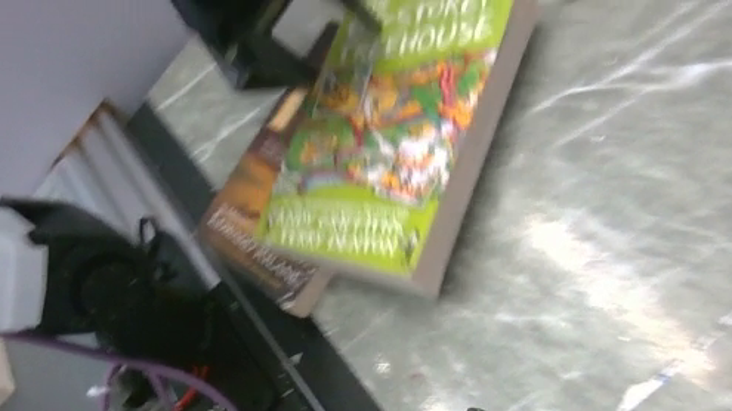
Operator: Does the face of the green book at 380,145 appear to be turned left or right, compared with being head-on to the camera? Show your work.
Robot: Normal (right, down, forward): [-0.51, -0.41, -0.76]
Result: Left.
